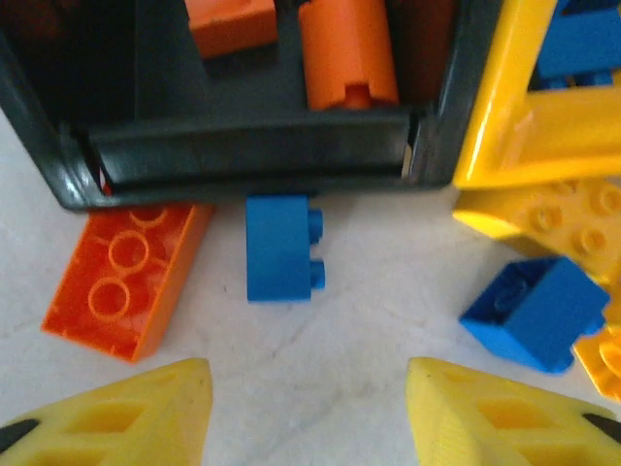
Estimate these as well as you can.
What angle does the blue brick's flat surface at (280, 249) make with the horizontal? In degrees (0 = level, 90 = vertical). 1°
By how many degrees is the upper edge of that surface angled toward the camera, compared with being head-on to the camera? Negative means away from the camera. -5
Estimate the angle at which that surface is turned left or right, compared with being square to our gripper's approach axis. 1° right
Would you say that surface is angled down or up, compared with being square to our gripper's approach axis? up
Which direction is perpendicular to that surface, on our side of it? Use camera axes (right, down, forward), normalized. [0.02, -0.14, -0.99]
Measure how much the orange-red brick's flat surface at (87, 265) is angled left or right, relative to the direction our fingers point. 9° right
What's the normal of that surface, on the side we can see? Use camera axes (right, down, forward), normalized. [0.15, -0.13, -0.98]
